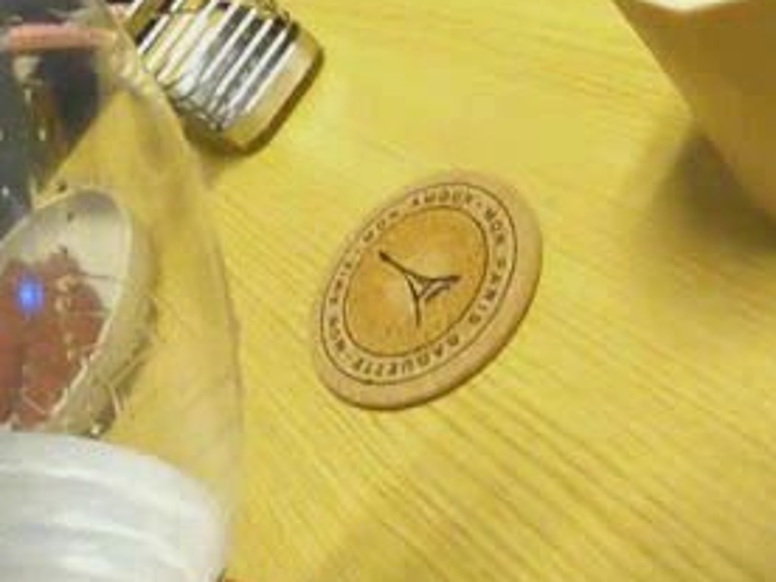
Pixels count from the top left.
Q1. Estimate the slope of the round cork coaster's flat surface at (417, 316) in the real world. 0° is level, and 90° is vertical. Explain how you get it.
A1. Normal (right, down, forward): (-0.54, -0.47, -0.70)
Up: (-0.54, -0.47, -0.71)
Result: 1°

